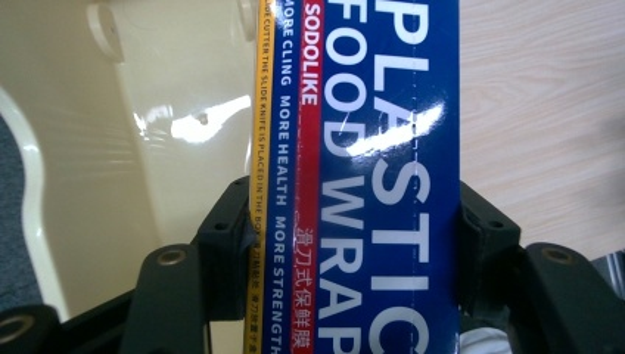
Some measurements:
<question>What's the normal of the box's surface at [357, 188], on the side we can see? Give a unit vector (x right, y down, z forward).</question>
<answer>[0.06, -0.08, -0.99]</answer>
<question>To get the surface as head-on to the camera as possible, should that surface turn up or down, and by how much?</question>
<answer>Turn it 3 degrees down.</answer>
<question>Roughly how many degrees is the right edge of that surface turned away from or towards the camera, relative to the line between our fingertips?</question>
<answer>4 degrees away.</answer>
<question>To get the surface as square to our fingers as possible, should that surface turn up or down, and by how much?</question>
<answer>Turn it 23 degrees down.</answer>
